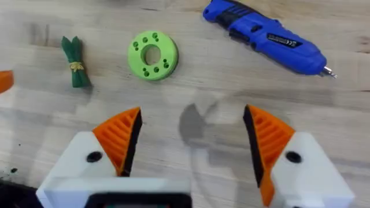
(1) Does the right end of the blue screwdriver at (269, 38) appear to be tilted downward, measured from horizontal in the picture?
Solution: Yes.
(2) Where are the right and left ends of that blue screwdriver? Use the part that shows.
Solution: (336, 77) and (208, 2)
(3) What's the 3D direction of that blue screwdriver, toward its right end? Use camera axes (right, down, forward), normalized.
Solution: x=0.80, y=0.57, z=-0.19
